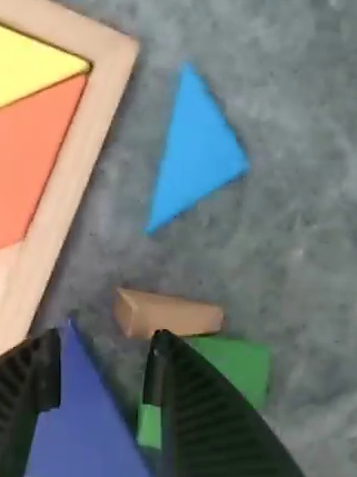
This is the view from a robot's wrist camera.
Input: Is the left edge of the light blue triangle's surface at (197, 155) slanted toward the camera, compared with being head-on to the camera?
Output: yep
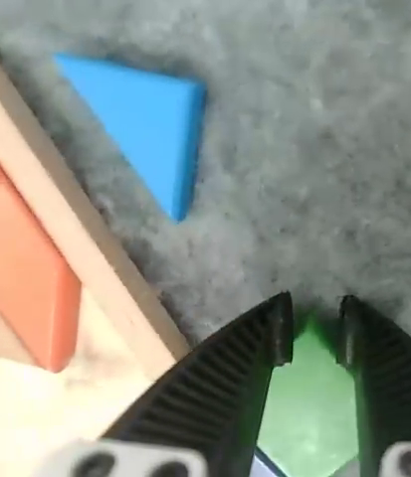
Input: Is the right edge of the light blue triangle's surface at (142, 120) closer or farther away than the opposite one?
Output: closer
